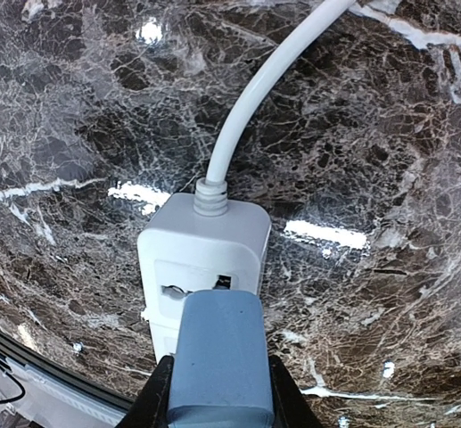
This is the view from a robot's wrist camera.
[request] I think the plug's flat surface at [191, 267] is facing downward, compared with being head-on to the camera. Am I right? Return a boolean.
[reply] true
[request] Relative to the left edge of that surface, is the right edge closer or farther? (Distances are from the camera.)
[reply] closer
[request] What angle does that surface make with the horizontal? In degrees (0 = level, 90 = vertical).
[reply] 1 deg
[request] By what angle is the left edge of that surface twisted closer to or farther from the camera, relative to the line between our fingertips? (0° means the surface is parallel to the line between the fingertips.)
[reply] 14 deg farther from the camera
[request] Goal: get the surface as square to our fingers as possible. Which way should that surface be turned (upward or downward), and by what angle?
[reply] turn it 2 deg upward
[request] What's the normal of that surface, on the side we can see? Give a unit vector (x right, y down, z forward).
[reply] [-0.21, 0.45, -0.87]
